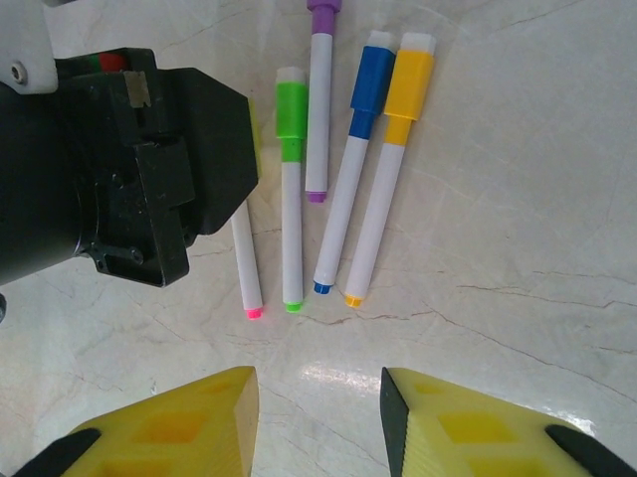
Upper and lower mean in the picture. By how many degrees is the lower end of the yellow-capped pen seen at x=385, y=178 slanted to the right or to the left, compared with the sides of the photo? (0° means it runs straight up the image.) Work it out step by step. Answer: Ends: lower x=352, y=306; upper x=423, y=33
Result: 15 deg left
